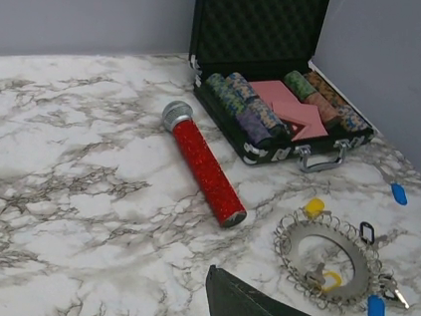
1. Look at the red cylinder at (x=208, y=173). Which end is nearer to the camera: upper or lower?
Lower.
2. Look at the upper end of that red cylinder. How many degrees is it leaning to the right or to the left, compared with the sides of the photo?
Left by 28°.
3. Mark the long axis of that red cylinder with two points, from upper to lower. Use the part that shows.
(x=180, y=122) and (x=235, y=224)
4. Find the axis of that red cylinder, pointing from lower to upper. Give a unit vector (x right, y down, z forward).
x=-0.42, y=-0.73, z=0.54
